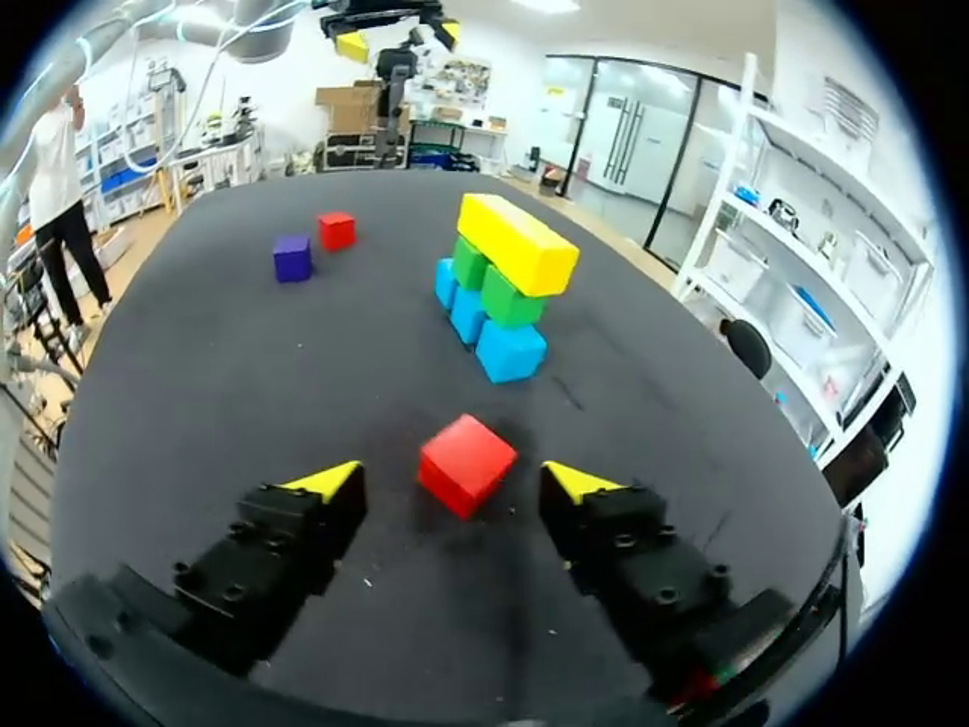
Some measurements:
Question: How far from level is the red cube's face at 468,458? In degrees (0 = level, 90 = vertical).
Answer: 2 degrees

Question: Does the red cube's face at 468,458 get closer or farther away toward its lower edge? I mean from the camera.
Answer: closer

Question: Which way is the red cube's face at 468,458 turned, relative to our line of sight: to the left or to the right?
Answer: to the right

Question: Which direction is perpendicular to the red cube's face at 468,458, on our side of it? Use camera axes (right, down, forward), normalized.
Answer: (0.20, -0.69, -0.69)

